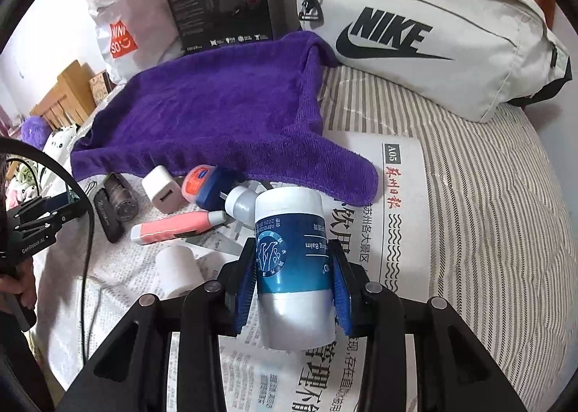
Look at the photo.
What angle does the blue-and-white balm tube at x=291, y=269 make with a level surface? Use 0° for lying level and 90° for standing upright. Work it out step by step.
Ends: lower x=299, y=350; upper x=285, y=186
Axis, upper to lower (right, down, forward): x=0.08, y=0.93, z=-0.37
Up: x=-0.09, y=-0.49, z=-0.87
Result: 8°
